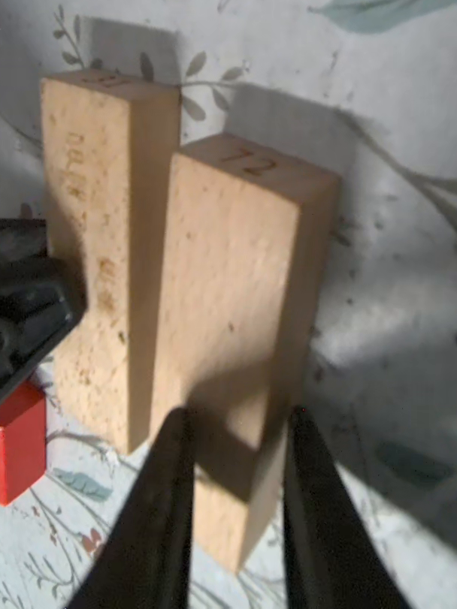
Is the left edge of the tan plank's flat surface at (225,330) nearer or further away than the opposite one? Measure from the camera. Further away
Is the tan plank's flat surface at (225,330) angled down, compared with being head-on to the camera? Yep
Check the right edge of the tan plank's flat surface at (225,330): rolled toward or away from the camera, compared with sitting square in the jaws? Toward the camera
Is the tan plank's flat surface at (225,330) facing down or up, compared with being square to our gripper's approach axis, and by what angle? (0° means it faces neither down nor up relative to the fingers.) 12 degrees up
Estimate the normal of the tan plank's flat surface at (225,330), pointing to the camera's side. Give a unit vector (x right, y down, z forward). (-0.55, 0.43, -0.71)
